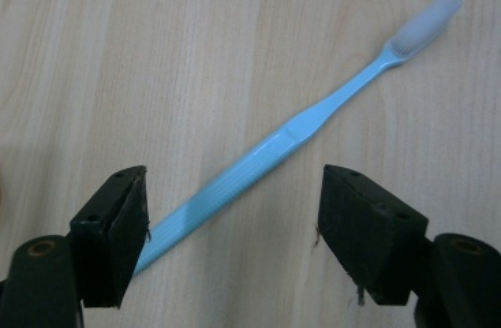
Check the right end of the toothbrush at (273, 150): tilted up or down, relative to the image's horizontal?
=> up
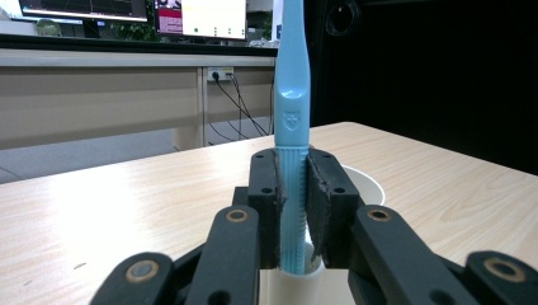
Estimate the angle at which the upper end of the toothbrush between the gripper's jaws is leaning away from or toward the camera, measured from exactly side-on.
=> 8 degrees toward
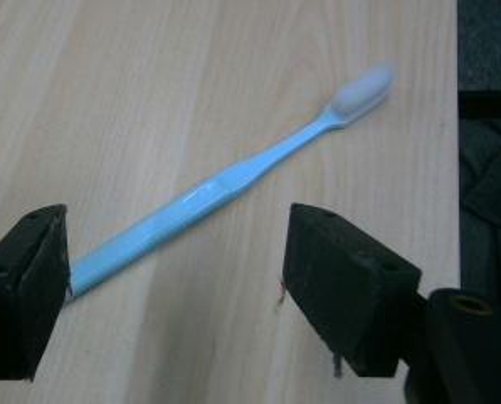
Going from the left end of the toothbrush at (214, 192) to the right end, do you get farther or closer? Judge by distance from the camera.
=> farther
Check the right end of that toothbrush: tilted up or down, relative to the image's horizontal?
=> up
